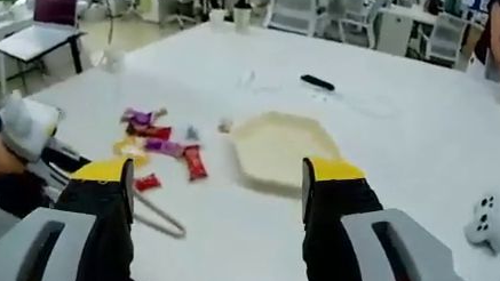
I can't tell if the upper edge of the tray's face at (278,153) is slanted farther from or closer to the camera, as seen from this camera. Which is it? farther from the camera
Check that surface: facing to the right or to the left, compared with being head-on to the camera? to the right
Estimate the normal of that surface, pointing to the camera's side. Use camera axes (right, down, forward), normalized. [0.09, -0.73, -0.68]
